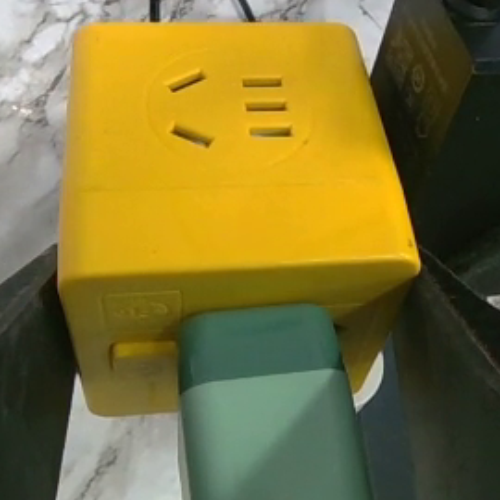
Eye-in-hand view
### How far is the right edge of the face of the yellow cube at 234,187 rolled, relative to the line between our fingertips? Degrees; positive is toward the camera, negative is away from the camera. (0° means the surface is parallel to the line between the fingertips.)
-6

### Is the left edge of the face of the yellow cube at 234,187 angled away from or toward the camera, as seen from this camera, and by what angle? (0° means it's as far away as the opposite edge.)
toward the camera by 5 degrees

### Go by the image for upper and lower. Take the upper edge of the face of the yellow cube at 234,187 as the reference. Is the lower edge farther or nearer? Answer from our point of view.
nearer

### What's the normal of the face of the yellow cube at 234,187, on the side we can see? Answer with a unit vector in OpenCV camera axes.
x=0.08, y=-0.54, z=-0.84

